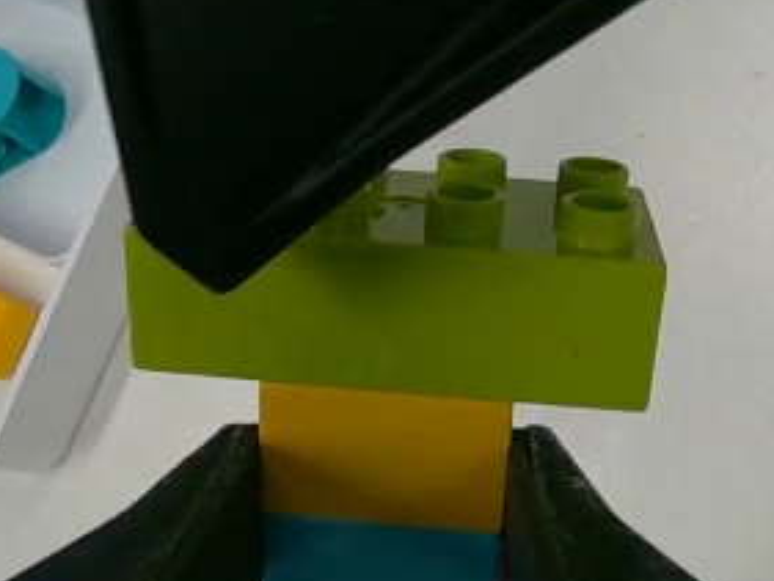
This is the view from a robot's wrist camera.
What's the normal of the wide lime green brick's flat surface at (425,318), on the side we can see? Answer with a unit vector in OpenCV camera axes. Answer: x=-0.11, y=0.34, z=-0.93
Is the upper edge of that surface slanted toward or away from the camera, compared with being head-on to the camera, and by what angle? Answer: 21 deg toward the camera
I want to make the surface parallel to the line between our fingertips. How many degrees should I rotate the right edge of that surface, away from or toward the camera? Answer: turn it 5 deg away from the camera
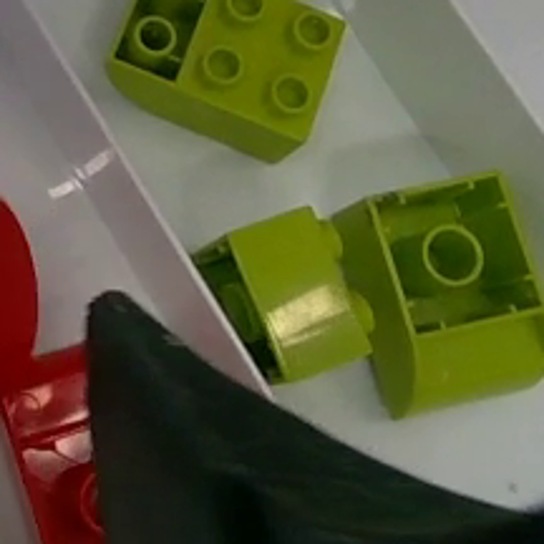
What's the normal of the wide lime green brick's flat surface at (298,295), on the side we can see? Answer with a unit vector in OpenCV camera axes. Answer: x=0.35, y=-0.19, z=-0.92
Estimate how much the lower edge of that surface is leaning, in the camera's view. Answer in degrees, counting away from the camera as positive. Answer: -11
